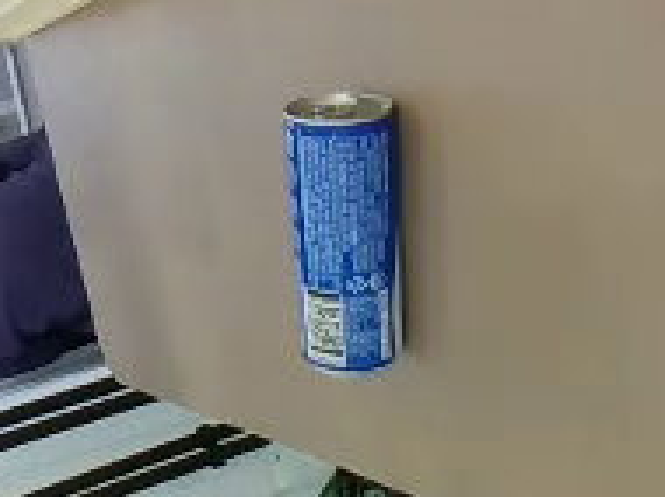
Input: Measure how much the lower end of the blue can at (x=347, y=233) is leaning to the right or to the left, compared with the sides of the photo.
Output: To the right by 4 deg.
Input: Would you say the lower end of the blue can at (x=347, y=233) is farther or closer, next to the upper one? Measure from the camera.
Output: Farther.
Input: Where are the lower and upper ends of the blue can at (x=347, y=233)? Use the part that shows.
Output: (x=358, y=373) and (x=336, y=93)
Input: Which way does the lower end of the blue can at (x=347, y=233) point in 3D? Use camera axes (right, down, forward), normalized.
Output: [0.08, 0.93, 0.35]
